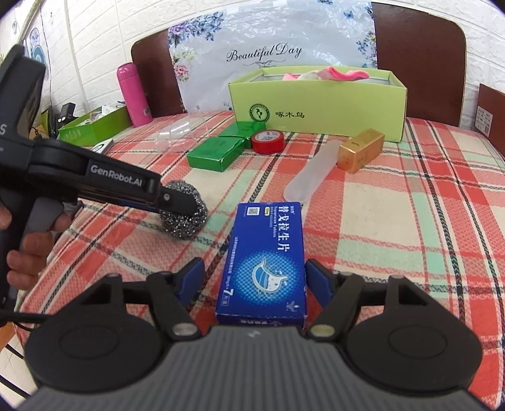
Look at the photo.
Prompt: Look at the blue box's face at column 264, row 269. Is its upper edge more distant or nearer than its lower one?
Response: more distant

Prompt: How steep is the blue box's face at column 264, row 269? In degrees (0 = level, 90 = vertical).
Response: 1 deg

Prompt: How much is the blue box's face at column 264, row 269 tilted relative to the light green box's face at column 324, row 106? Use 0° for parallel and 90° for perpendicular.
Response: 86 deg

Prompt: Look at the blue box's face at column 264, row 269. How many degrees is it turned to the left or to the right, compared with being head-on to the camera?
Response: left by 6 deg

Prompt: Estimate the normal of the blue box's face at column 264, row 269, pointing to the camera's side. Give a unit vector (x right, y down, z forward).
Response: (-0.12, -0.77, -0.63)

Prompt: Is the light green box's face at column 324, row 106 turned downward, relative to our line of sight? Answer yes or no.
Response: yes

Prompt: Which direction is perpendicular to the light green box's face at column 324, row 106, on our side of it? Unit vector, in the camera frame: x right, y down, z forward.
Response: (-0.37, 0.67, -0.64)

